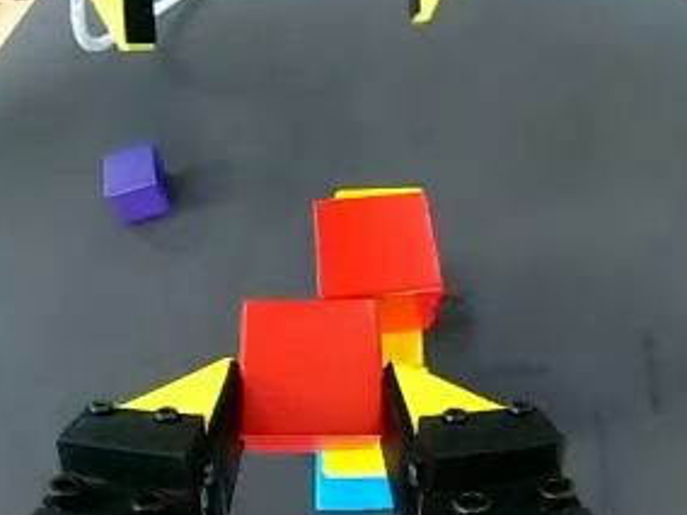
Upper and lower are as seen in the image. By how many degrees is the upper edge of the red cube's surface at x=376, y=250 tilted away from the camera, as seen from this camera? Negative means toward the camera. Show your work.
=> Normal (right, down, forward): x=-0.04, y=-0.44, z=-0.90
Result: 27
